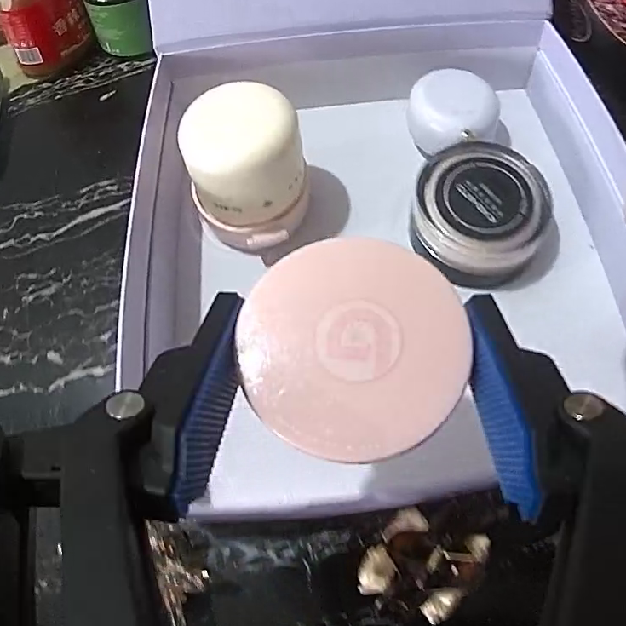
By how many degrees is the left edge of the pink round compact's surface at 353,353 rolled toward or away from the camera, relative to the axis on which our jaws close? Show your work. Normal (right, down, forward): x=-0.07, y=-0.32, z=-0.95
Line between the fingertips: x=1.00, y=0.01, z=-0.07
Result: 0°
